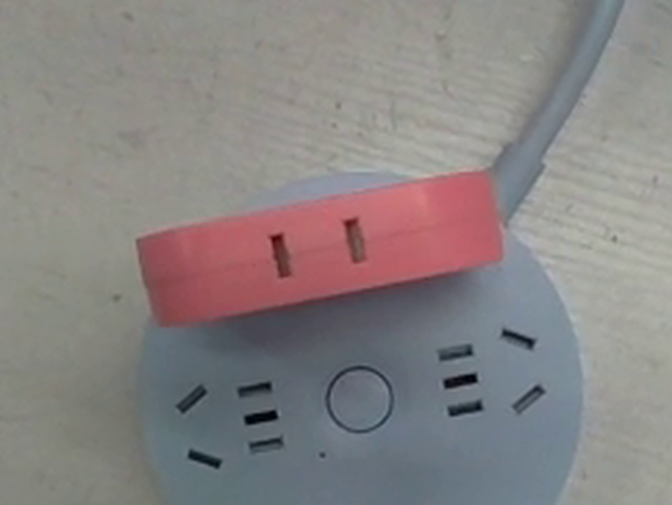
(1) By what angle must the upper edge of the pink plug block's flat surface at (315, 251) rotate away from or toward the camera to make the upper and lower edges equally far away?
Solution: Turn it away from the camera by 1 degree.
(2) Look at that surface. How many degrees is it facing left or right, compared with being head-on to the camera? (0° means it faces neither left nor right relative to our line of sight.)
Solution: Left by 3 degrees.
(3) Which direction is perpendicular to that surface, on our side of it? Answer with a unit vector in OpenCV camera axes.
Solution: (-0.04, 0.01, -1.00)
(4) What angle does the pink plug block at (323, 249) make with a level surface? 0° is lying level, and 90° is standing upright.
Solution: 1 degree.
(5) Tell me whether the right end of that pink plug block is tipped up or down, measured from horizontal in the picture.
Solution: Up.
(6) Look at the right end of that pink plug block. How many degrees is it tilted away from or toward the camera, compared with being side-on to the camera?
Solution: Toward the camera by 3 degrees.
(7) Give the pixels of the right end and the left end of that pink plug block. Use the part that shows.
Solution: (499, 213) and (145, 286)
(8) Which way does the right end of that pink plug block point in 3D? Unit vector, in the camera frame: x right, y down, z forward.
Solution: (0.98, -0.21, -0.04)
